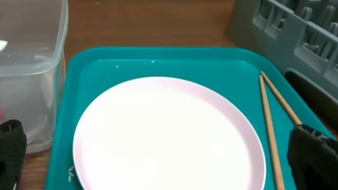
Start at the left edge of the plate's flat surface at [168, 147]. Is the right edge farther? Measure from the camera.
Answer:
Yes.
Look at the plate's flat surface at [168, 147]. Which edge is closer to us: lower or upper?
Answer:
Lower.
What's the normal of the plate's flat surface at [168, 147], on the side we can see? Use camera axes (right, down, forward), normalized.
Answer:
(0.13, -0.72, -0.68)
